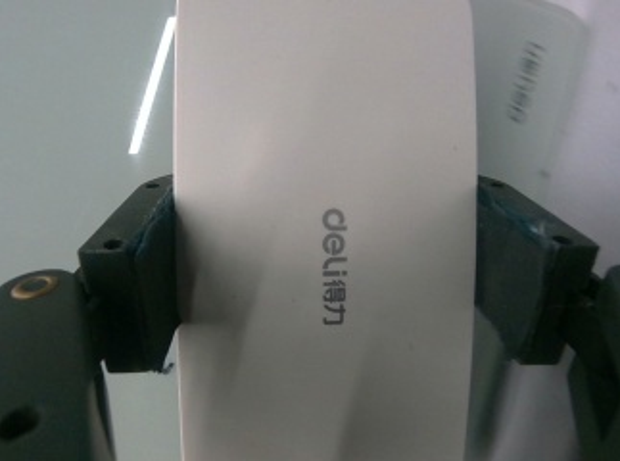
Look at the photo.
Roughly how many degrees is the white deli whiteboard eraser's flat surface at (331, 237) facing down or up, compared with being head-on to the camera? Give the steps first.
Normal (right, down, forward): [0.05, 0.06, -1.00]
Result: 4 deg down.

